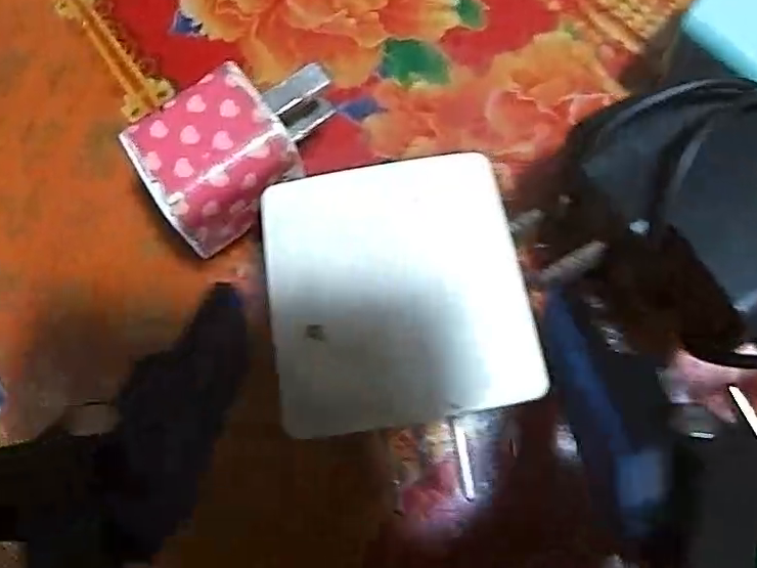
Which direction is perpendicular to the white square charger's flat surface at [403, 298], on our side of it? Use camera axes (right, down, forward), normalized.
[-0.04, -0.24, -0.97]

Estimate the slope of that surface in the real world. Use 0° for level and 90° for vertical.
2 degrees

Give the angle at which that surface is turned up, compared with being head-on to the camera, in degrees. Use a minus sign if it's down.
12

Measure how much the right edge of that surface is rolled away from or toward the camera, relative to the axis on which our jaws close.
toward by 2 degrees

